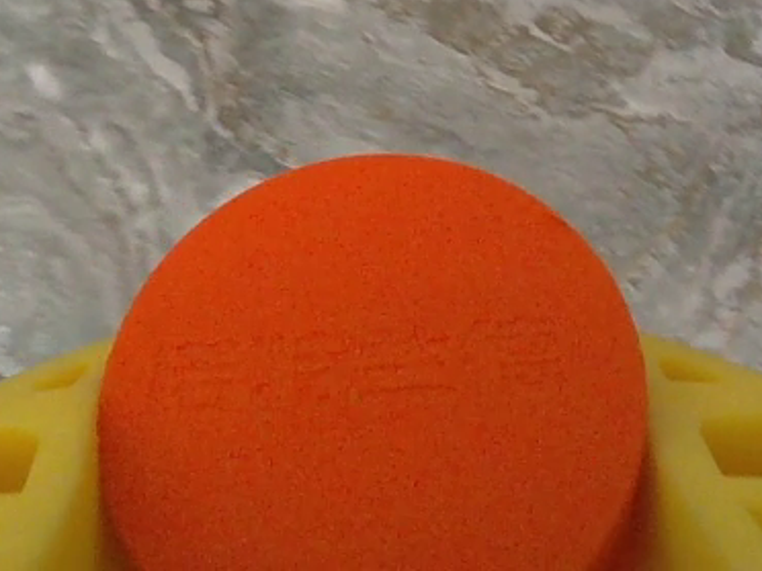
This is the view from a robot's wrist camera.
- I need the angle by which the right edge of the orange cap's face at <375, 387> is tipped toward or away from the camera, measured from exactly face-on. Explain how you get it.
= Normal (right, down, forward): [-0.07, -0.43, -0.90]
Result: Toward by 4°
